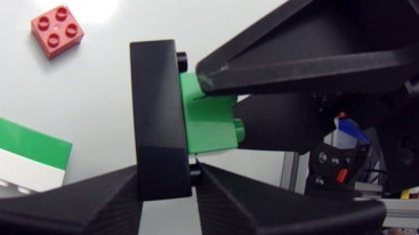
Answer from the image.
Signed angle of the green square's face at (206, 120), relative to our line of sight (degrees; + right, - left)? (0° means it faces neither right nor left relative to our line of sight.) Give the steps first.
Normal (right, down, forward): x=0.14, y=-0.16, z=-0.98
Result: 7
